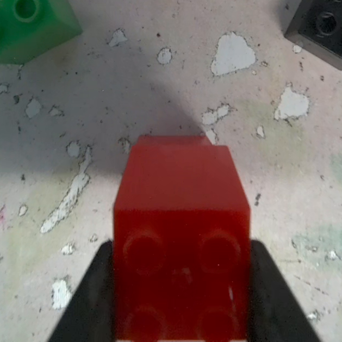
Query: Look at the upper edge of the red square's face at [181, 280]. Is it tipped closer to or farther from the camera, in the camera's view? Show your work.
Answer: Normal (right, down, forward): [-0.02, 0.30, -0.95]
Result: closer to the camera
